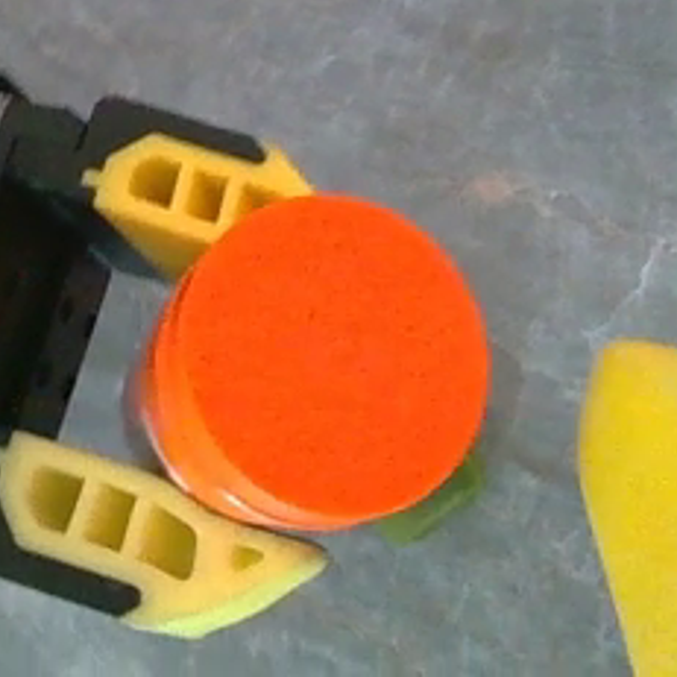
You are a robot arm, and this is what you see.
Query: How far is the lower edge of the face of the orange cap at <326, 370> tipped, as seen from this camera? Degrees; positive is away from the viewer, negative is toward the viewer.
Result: -7
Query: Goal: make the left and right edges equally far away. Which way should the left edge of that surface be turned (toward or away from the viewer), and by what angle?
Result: Turn it 17° away from the viewer.
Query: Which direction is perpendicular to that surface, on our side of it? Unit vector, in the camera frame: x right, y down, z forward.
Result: x=0.30, y=-0.14, z=-0.94
